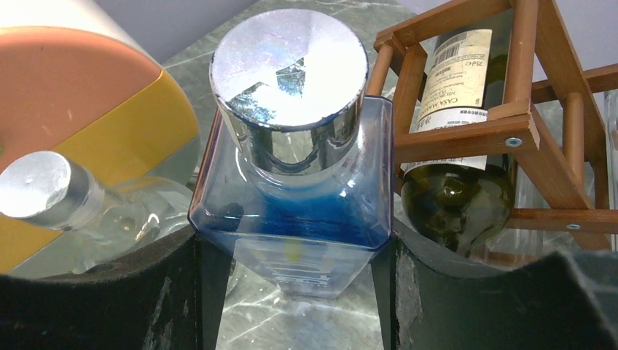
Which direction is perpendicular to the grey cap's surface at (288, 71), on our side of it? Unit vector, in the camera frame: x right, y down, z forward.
[0.00, -0.36, -0.93]
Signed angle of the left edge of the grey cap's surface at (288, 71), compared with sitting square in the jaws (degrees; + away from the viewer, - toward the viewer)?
-1
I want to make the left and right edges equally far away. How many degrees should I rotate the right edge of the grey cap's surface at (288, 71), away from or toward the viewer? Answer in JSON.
{"turn": "away", "degrees": 4}
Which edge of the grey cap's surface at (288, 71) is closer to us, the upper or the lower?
lower
